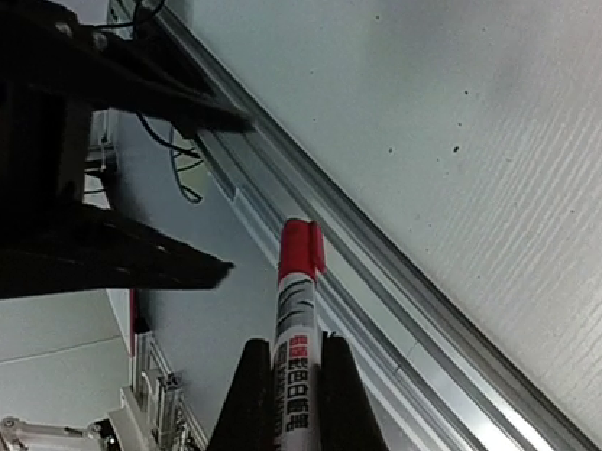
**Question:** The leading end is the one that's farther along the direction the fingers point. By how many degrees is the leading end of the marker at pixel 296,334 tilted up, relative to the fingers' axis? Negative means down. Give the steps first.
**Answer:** Ends: upper 299,219; lower 294,450
Axis, lower to upper (right, down, forward): [0.00, -0.34, 0.94]
Fingers: [0.00, -0.64, 0.77]
Result: -20

